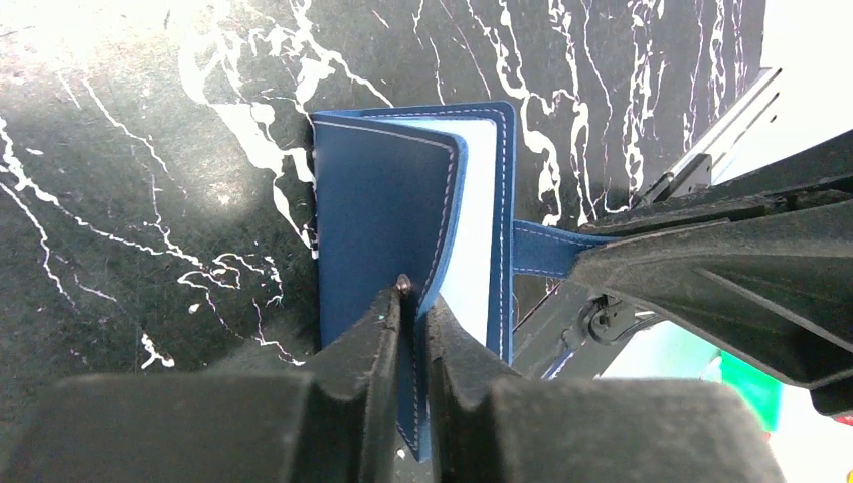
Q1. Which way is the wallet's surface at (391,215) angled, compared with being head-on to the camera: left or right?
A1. Left.

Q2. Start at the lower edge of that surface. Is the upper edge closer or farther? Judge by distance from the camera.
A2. Closer.

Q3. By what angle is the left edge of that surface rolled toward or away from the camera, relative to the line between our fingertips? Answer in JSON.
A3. {"direction": "away", "degrees": 51}

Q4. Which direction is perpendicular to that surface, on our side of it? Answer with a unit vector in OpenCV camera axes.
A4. x=-0.77, y=0.14, z=-0.63

